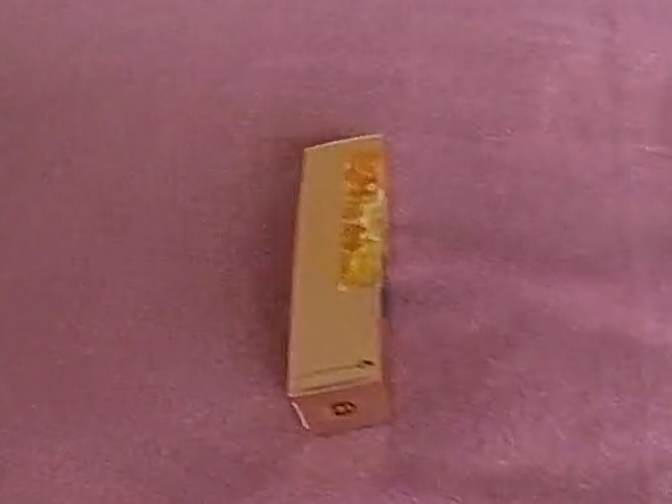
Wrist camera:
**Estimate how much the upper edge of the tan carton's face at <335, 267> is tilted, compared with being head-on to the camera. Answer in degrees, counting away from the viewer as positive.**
38

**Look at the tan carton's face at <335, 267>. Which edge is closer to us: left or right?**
The right edge.

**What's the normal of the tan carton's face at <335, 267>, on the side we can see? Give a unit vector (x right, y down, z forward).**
x=-0.19, y=-0.62, z=-0.76

